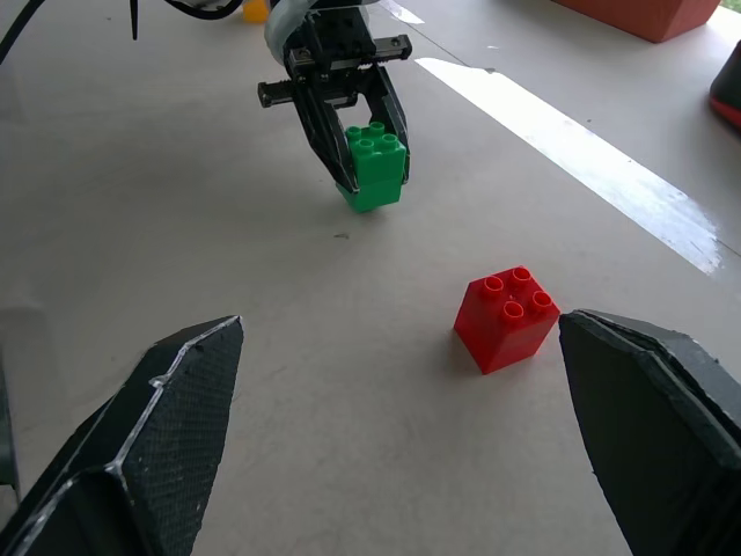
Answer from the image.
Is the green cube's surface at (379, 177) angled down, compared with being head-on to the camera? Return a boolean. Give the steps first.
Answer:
Normal (right, down, forward): [0.35, 0.67, -0.65]
Result: True
